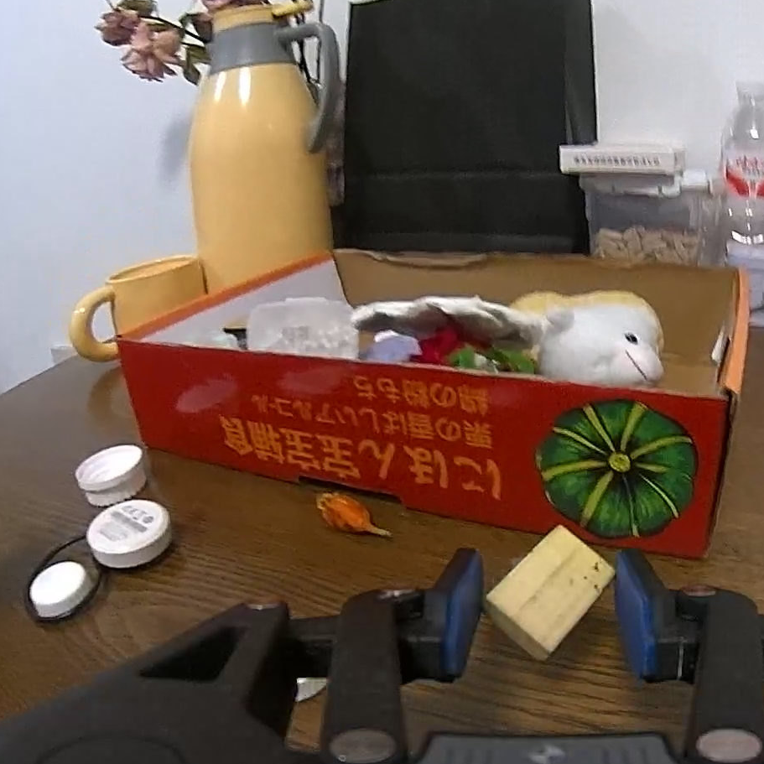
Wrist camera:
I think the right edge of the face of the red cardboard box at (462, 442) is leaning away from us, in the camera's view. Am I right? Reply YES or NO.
NO
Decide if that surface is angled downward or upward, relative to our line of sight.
Downward.
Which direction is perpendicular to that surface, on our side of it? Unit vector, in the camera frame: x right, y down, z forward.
(-0.51, 0.40, -0.76)
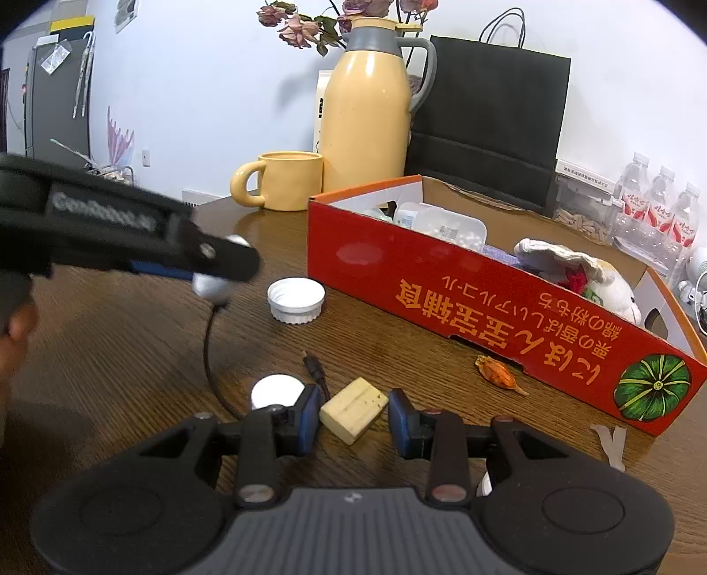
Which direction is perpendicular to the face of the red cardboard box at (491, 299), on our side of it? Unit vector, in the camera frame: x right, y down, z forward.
(-0.55, 0.40, -0.73)
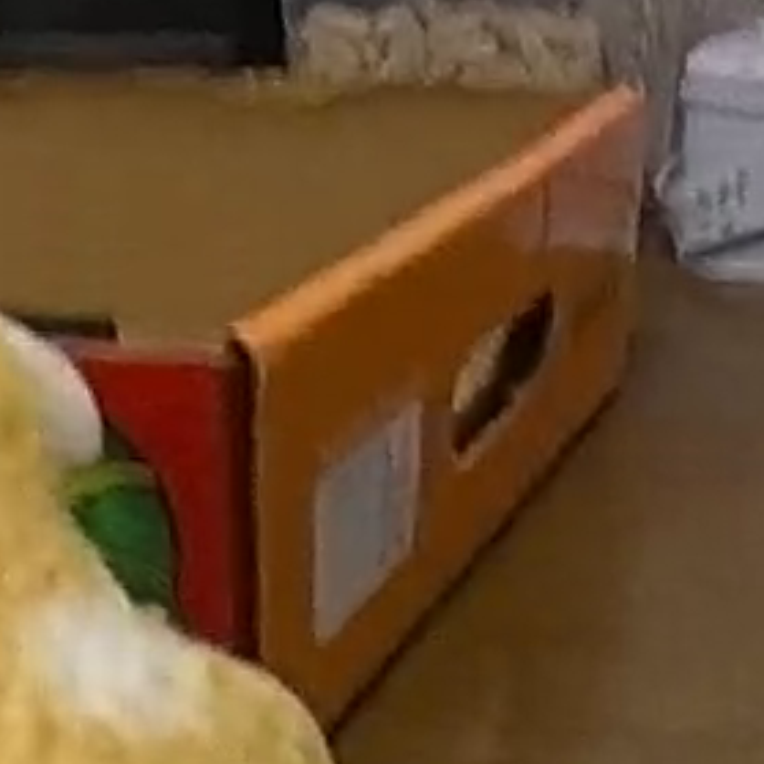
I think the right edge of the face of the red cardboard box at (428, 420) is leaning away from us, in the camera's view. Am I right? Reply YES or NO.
YES
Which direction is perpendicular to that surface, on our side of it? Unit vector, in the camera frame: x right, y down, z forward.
(0.94, 0.12, -0.33)
